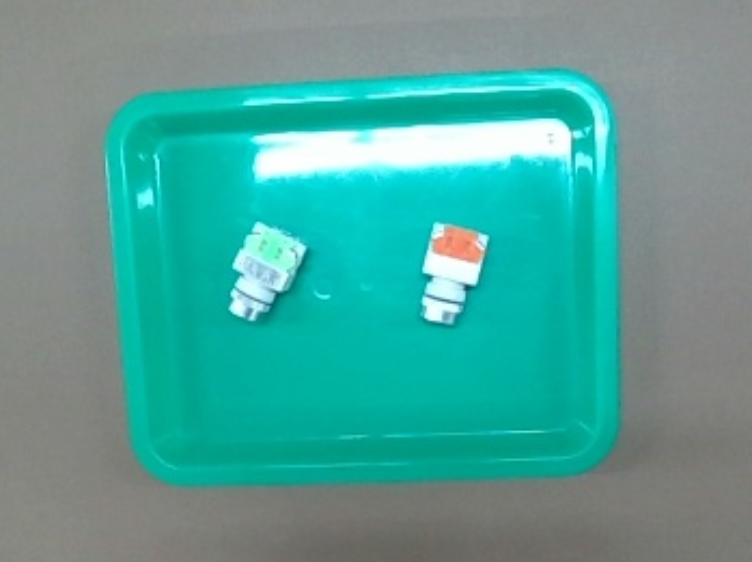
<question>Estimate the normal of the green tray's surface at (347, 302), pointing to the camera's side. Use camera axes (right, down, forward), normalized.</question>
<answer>(-0.08, 0.04, -1.00)</answer>
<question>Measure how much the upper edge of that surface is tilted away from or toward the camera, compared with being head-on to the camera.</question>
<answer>4° toward the camera</answer>
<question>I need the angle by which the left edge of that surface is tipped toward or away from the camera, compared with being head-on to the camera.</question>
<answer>7° away from the camera</answer>
